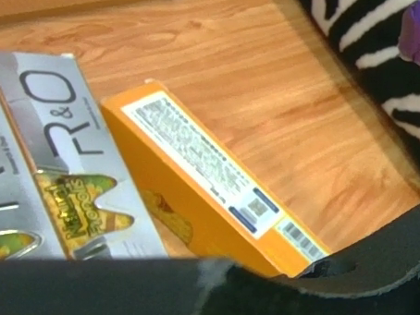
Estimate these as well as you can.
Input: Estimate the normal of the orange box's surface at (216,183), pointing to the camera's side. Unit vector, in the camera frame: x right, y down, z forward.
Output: [0.49, -0.53, -0.69]
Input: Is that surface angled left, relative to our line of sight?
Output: No
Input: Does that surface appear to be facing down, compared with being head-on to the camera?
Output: No
